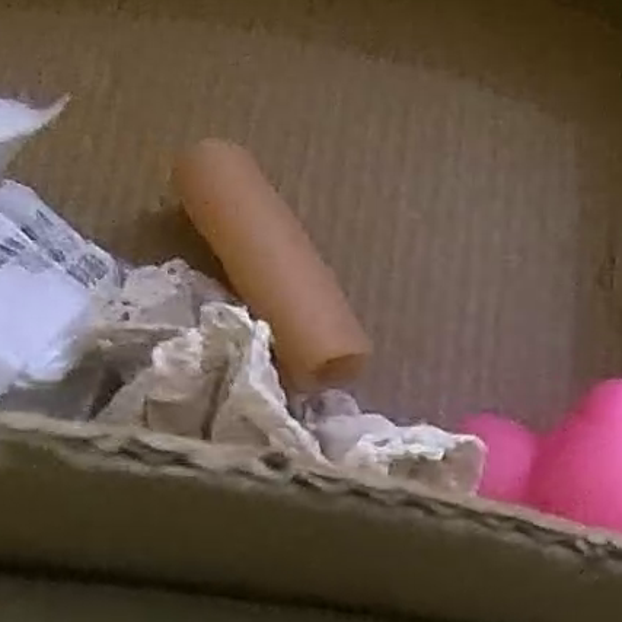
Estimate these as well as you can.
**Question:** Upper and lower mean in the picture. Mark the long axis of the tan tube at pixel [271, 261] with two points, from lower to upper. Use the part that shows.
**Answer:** [344, 383] and [194, 143]

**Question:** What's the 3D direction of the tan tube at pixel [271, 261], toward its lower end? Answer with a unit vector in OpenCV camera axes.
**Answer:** (0.45, 0.80, -0.38)

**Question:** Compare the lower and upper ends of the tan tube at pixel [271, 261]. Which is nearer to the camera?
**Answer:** the lower end

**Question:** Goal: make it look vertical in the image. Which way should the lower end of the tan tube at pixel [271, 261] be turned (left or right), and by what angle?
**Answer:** turn it left by 32°

